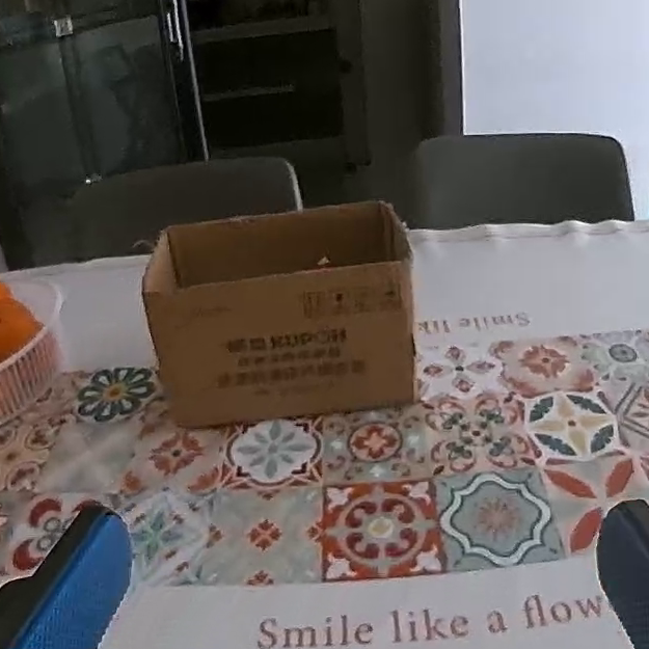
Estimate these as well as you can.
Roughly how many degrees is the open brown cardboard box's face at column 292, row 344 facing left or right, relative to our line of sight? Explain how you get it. Normal (right, down, forward): x=0.06, y=0.53, z=-0.85
Result: 1 degree right
